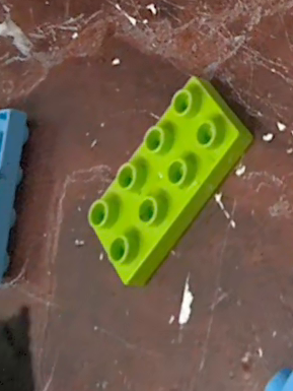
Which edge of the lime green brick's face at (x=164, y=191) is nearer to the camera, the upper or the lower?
Lower.

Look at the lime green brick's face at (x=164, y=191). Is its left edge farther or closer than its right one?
Farther.

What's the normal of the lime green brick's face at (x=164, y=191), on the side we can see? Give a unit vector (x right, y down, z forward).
[-0.65, -0.12, -0.75]

